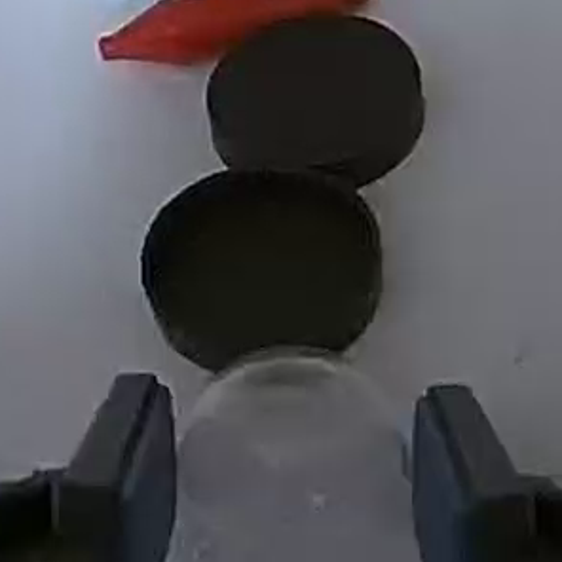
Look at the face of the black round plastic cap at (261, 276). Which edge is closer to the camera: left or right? Right.
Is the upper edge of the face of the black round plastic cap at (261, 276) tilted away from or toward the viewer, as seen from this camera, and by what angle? Away by 34 degrees.
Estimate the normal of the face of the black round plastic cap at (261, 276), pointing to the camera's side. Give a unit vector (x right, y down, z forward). (-0.19, -0.54, -0.82)
